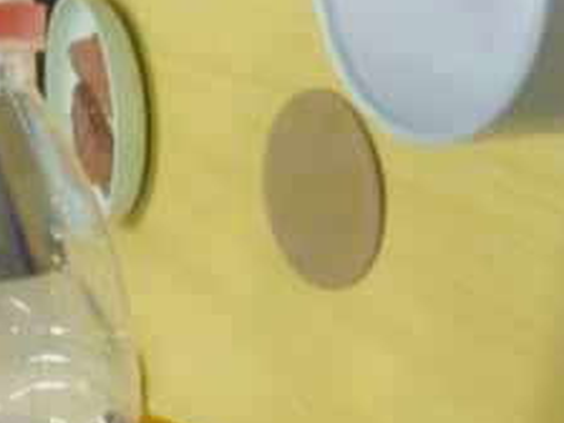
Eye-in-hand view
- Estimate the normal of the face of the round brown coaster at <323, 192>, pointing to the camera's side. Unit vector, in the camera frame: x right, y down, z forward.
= x=-0.92, y=0.10, z=-0.39
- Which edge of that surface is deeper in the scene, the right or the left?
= left
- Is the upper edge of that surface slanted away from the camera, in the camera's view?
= no
